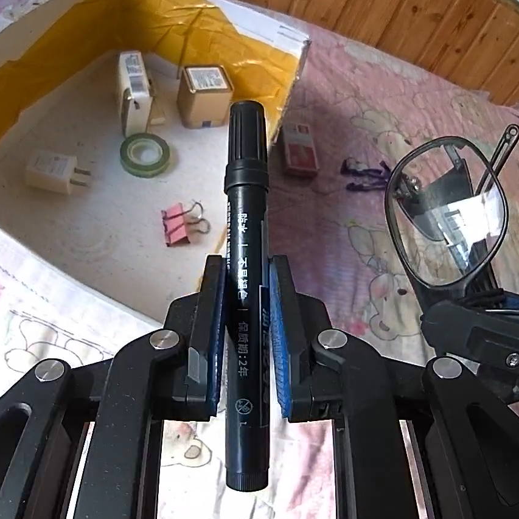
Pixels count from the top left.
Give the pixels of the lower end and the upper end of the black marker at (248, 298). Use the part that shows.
(247, 491) and (249, 100)

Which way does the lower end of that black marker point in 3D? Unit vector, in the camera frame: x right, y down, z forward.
x=0.00, y=0.99, z=-0.16

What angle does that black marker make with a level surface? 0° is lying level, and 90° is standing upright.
16°.

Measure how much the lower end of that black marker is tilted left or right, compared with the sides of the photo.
0°.

